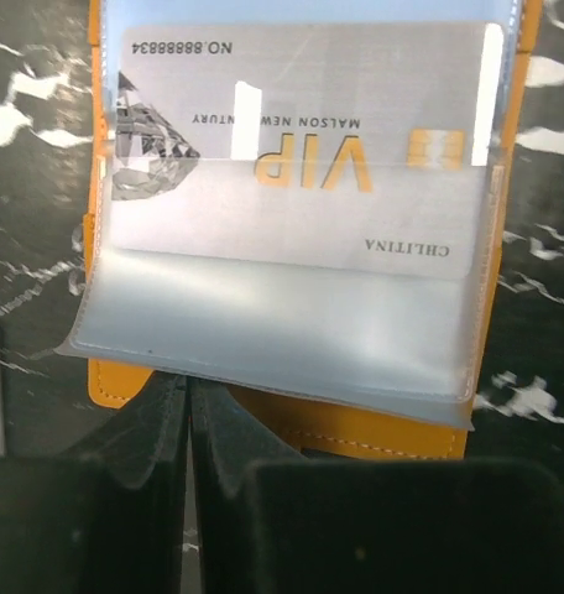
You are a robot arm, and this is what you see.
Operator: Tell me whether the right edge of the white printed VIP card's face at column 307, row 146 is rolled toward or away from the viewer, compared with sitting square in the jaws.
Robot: toward
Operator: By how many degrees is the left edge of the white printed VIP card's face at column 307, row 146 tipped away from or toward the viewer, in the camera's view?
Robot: 4 degrees away
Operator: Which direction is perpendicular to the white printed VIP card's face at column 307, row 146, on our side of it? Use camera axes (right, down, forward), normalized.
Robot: [-0.12, 0.09, -0.99]
